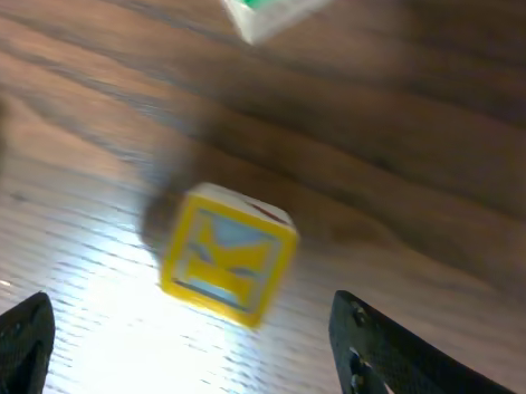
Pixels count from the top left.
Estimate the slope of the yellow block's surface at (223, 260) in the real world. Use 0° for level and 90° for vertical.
4 deg
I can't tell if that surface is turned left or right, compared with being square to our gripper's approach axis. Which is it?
Left
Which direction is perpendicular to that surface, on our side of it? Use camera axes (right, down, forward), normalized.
x=0.00, y=0.06, z=-1.00
